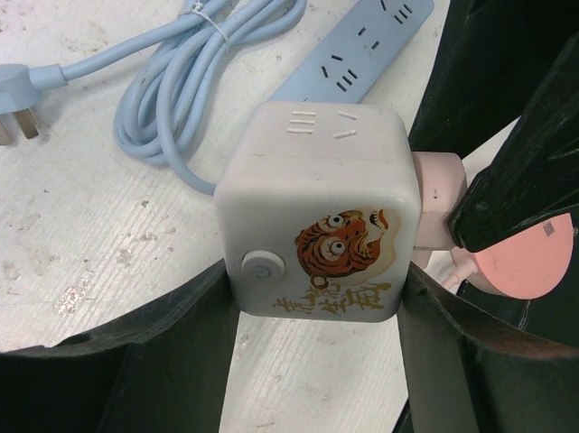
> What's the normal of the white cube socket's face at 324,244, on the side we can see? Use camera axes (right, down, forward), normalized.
[-0.10, 0.58, -0.81]
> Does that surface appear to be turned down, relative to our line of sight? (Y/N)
Y
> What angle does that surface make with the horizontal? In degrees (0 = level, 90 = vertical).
45°
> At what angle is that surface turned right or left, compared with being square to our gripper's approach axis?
0°
